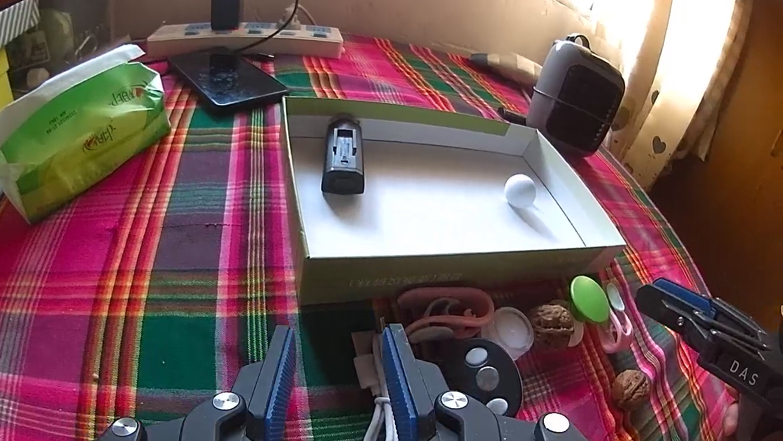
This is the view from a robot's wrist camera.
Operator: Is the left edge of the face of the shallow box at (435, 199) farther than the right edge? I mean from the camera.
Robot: Nope
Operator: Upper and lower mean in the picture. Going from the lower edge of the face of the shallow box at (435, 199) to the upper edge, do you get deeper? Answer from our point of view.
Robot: Yep
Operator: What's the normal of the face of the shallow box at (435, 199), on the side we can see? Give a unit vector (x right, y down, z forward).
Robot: (0.28, -0.67, -0.68)
